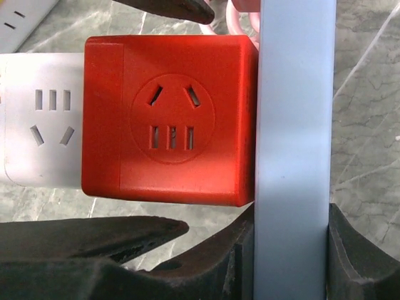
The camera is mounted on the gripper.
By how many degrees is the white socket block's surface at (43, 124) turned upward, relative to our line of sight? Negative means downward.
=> -1
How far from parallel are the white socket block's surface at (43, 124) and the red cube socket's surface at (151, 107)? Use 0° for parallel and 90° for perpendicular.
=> 6 degrees.
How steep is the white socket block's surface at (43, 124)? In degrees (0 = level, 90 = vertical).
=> 17 degrees.
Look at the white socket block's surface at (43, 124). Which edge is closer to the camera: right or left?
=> Right.
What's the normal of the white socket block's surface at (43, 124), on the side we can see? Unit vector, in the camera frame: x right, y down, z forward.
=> (-0.37, 0.06, -0.93)
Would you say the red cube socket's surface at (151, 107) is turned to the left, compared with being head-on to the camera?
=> Yes.
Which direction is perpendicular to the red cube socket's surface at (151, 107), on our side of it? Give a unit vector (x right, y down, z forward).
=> (-0.41, -0.04, -0.91)
